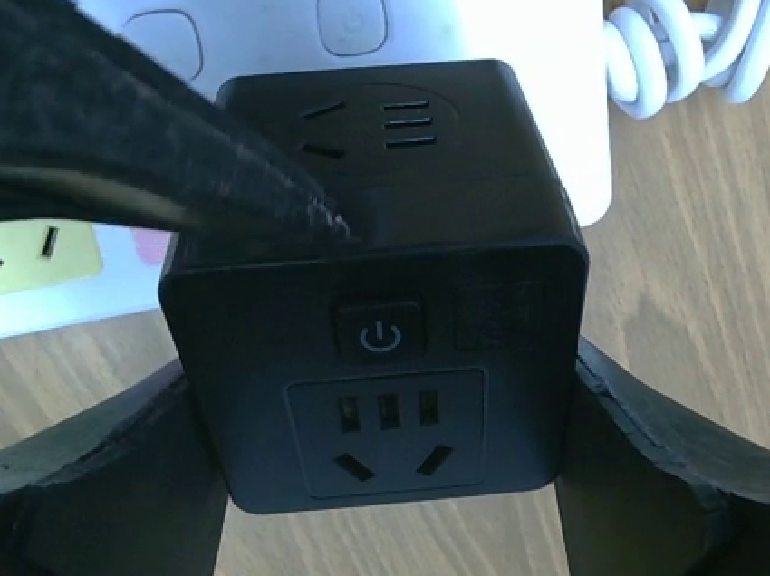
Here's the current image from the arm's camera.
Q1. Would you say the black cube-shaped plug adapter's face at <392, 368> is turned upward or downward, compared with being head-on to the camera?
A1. down

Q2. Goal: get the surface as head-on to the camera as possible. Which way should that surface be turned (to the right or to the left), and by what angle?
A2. turn it 4° left

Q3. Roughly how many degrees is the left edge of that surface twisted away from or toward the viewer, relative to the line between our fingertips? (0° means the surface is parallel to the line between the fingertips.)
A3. 5° toward

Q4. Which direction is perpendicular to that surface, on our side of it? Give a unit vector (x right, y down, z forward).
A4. x=0.04, y=0.64, z=-0.77

